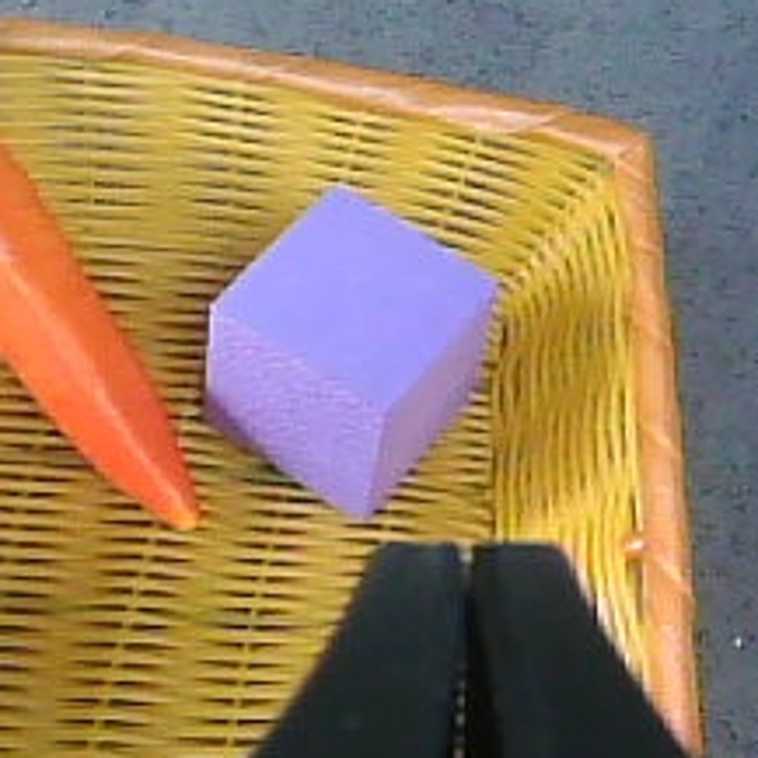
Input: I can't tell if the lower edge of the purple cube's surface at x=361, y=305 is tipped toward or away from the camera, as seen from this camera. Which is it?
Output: Toward
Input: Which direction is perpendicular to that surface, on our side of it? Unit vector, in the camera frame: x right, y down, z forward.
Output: [0.14, -0.56, -0.82]
